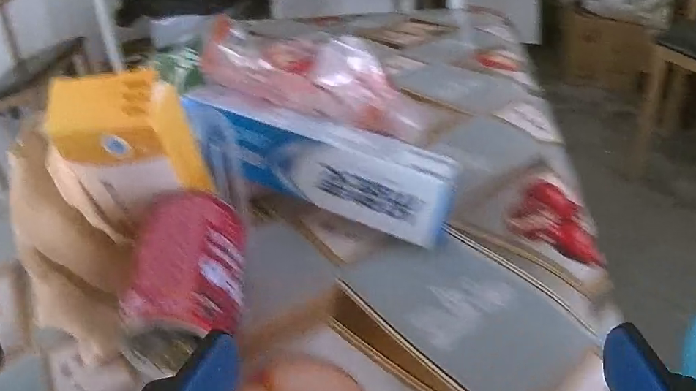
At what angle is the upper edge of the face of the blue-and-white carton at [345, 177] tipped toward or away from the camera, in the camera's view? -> 22 degrees toward
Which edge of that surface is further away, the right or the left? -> left
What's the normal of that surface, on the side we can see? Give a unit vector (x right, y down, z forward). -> (-0.42, 0.38, -0.82)
